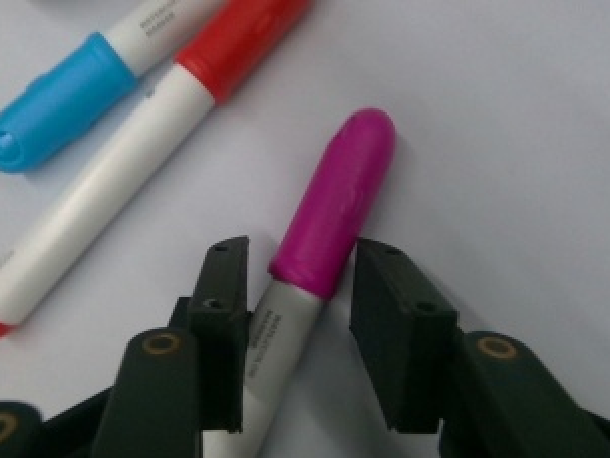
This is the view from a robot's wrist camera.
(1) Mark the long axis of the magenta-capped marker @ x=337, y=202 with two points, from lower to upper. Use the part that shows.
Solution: x=299, y=288 and x=377, y=109
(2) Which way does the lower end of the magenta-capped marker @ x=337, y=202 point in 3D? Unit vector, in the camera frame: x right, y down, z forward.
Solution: x=-0.40, y=0.91, z=-0.13
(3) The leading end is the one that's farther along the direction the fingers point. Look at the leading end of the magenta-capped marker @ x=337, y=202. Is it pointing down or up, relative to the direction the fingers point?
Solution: up
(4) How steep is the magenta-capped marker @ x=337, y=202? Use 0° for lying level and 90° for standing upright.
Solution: 1 degree
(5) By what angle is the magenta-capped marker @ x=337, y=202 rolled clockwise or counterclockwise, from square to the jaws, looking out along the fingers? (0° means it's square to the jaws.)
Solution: 25 degrees clockwise
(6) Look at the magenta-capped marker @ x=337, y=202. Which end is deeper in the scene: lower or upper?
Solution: the upper end
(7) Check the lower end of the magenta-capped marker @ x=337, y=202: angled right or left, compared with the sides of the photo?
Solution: left
